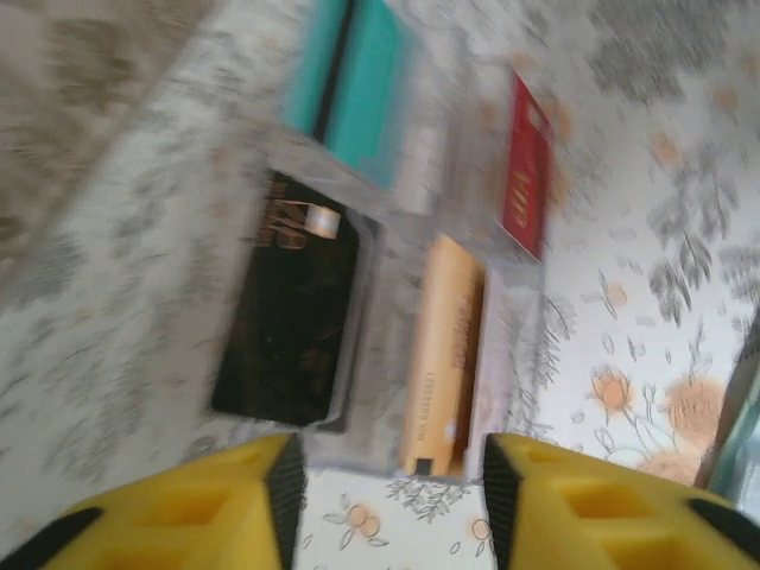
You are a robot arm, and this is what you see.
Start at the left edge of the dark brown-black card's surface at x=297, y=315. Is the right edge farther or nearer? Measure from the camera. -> farther
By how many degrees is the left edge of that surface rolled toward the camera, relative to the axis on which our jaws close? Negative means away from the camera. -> 34
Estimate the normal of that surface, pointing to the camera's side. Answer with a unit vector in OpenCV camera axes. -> (0.54, -0.15, -0.83)
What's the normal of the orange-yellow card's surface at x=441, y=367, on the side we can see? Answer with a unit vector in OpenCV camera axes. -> (0.72, -0.06, -0.69)
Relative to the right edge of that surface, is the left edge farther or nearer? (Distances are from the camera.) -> nearer
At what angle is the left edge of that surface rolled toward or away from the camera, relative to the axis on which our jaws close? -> toward by 48°
